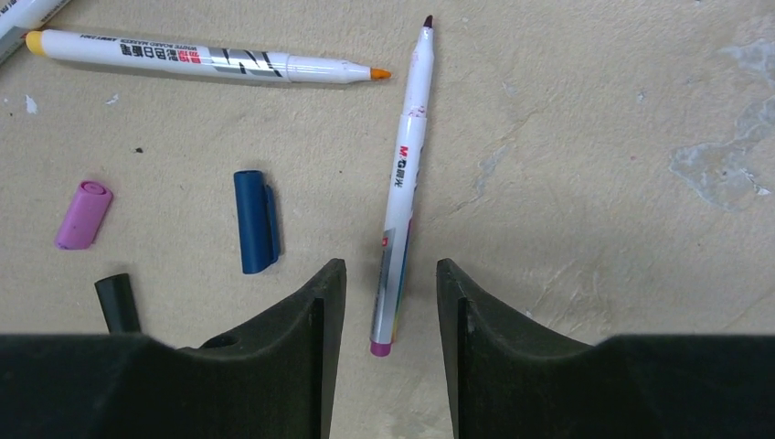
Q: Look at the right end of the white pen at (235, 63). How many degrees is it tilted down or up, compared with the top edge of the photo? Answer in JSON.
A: {"direction": "down", "degrees": 5}
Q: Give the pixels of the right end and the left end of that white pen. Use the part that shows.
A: (389, 77) and (26, 44)
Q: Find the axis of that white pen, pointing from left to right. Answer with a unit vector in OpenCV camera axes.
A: x=0.99, y=0.11, z=-0.06
